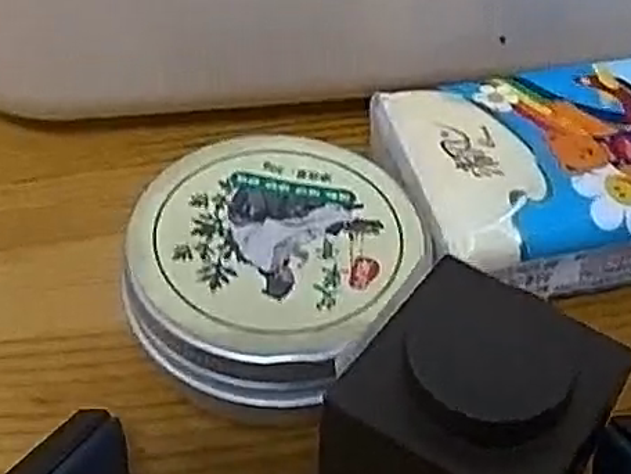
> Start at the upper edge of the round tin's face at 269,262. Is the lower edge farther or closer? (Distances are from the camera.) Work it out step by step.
Normal (right, down, forward): (0.05, -0.66, -0.75)
Result: Closer
